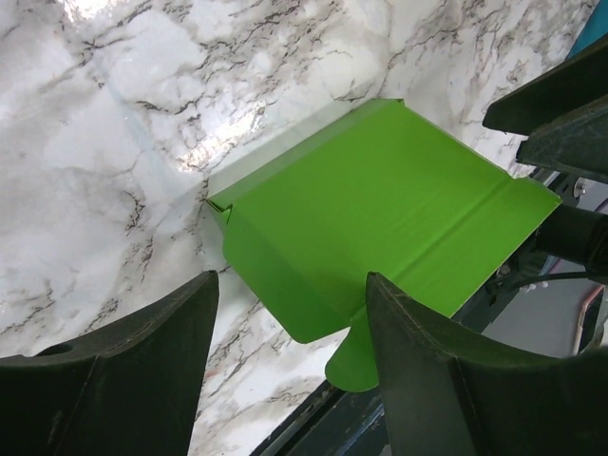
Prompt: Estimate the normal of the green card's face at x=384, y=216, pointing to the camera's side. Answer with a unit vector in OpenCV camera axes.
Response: [0.03, -0.56, -0.83]

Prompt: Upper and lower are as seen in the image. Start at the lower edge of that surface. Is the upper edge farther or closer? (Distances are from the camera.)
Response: Farther.

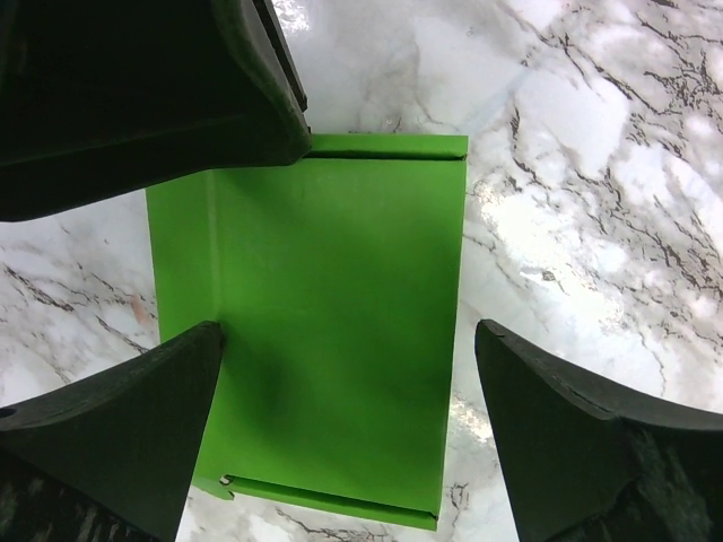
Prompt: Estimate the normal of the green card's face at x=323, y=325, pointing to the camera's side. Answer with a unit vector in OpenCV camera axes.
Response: [-0.15, 0.20, -0.97]

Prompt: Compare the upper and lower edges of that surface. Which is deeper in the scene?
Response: Lower.

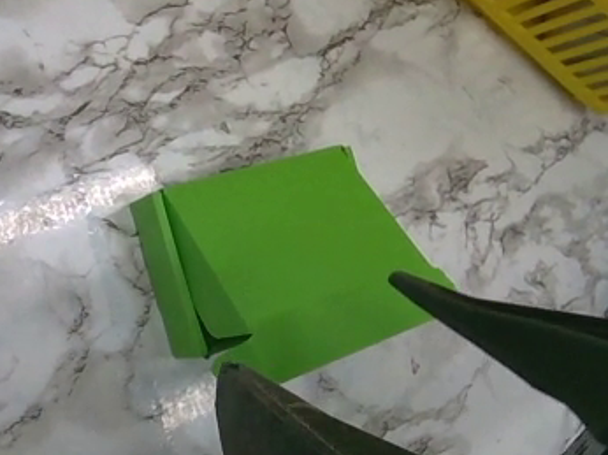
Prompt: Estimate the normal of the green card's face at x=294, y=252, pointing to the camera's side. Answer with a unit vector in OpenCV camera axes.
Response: [0.46, -0.57, -0.69]

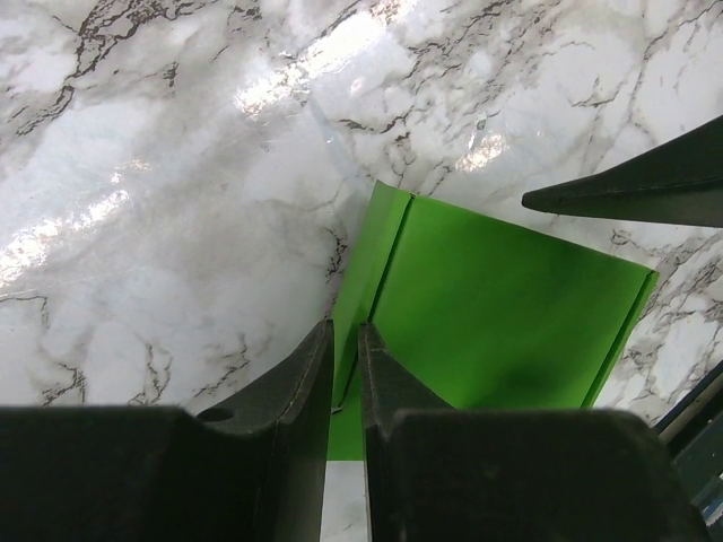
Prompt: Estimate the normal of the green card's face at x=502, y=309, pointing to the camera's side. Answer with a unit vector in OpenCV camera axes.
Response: [0.30, 0.23, -0.93]

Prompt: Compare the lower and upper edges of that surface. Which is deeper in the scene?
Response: Lower.

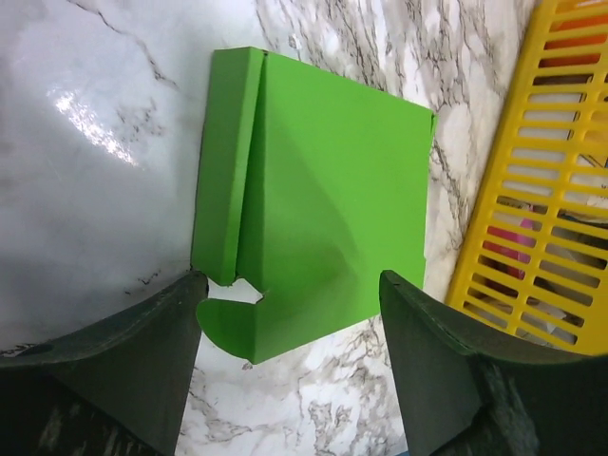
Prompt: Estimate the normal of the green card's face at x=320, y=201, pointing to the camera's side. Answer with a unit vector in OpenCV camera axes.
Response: [0.70, 0.14, -0.70]

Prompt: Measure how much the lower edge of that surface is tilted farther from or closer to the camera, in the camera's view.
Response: Farther by 7°.

